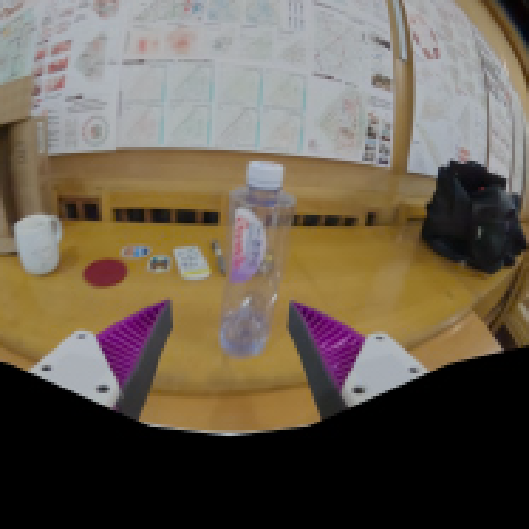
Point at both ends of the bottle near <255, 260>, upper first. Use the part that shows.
<266, 162> and <240, 356>
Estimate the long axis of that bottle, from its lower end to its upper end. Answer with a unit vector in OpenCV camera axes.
[0.12, -0.85, -0.51]
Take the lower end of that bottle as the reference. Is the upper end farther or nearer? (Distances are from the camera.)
nearer
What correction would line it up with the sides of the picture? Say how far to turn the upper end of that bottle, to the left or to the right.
turn it left by 7 degrees
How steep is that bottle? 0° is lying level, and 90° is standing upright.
89 degrees
